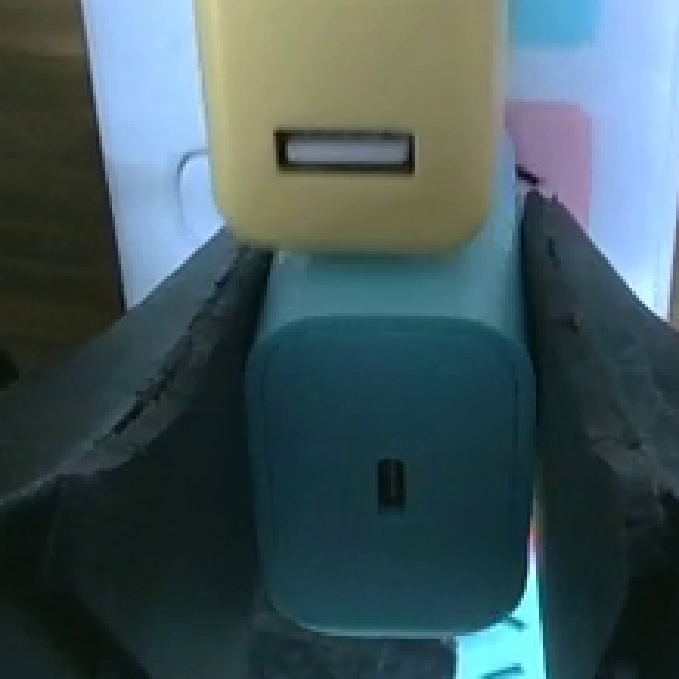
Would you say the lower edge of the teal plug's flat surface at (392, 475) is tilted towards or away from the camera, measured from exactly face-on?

Away from the camera

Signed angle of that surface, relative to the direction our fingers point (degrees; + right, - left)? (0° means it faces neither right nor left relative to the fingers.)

-3

